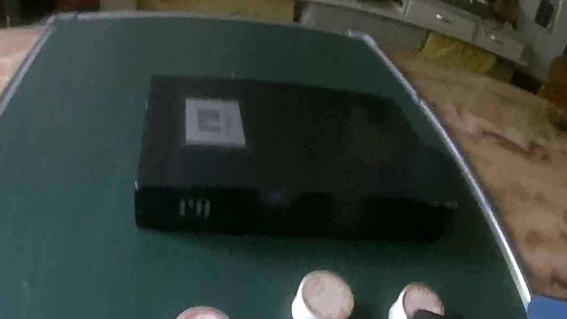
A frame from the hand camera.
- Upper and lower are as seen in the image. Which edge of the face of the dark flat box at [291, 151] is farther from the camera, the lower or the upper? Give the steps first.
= Normal (right, down, forward): [0.22, -0.75, -0.62]
Result: upper
